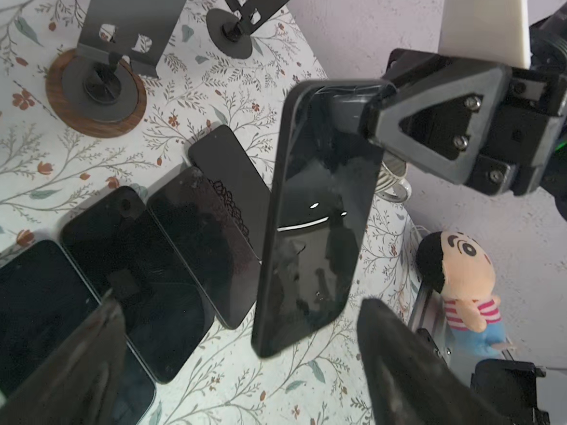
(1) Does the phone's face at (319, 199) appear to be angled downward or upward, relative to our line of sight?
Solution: down
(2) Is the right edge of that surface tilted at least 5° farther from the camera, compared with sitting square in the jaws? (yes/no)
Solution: yes
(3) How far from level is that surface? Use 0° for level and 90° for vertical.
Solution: 44°
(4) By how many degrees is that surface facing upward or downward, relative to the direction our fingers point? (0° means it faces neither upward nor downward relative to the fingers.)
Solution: up by 4°
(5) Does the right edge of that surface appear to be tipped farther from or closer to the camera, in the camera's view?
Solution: farther
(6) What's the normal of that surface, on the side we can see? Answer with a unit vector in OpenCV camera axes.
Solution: x=0.57, y=0.50, z=-0.65
